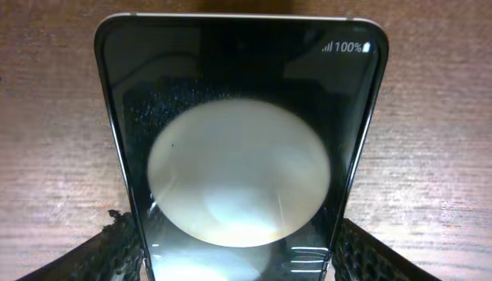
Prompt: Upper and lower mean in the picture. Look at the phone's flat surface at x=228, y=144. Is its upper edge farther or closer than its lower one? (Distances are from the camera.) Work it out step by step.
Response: Normal (right, down, forward): [0.03, 0.37, -0.93]
Result: closer

